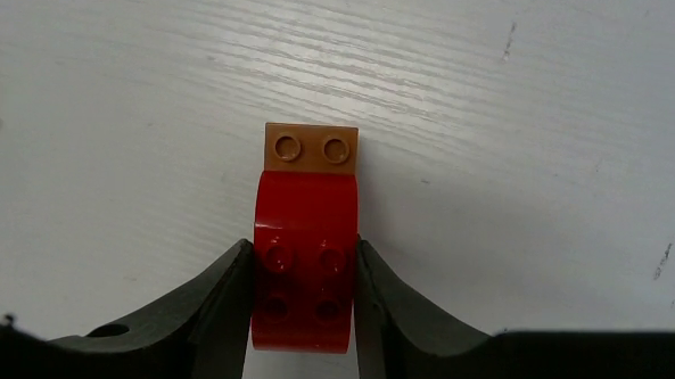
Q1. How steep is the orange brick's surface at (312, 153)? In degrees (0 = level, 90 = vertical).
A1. 6°

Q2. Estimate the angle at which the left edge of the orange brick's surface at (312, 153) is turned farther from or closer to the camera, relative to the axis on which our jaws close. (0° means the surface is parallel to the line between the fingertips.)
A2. 0°

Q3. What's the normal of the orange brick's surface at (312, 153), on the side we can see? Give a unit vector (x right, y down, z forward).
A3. x=0.03, y=0.06, z=-1.00

